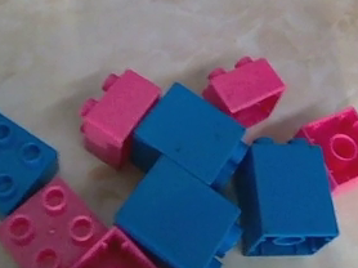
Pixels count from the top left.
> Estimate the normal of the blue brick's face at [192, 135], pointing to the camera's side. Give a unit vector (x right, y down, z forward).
[0.13, -0.43, -0.89]
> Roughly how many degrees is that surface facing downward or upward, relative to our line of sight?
26 deg up
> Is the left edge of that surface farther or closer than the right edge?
closer
